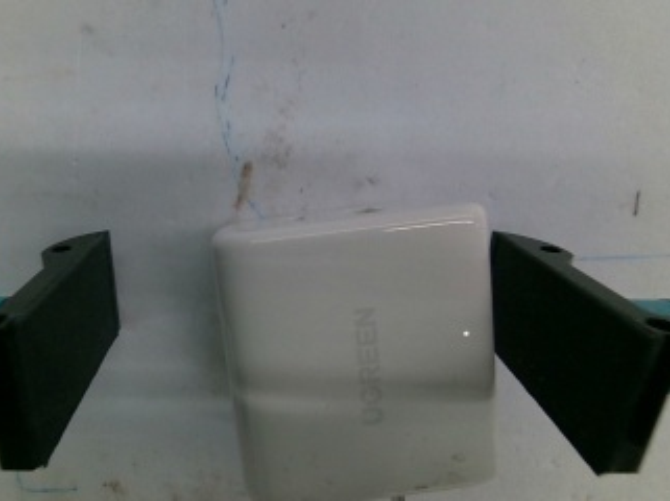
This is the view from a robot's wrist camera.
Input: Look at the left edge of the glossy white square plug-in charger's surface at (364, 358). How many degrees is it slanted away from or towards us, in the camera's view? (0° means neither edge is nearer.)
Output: Towards by 14°.
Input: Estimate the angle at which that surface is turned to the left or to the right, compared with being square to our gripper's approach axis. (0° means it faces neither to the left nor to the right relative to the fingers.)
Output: 0°.
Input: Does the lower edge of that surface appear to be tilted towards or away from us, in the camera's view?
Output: Away.
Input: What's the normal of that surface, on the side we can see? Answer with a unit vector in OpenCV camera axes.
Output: x=0.17, y=0.13, z=-0.98
